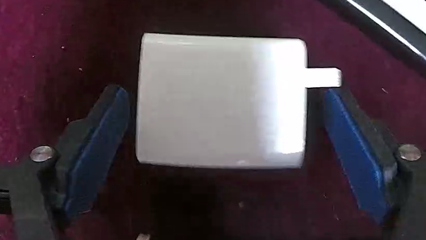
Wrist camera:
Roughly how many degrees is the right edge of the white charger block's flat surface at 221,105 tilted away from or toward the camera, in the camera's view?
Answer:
2 degrees away.
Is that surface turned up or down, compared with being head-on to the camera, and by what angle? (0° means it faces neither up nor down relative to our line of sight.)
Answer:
3 degrees down.
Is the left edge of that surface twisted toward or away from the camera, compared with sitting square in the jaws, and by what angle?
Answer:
2 degrees toward.
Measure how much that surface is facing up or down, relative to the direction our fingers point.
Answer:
30 degrees up.
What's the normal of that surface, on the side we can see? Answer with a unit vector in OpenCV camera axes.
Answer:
[0.02, 0.10, -0.99]
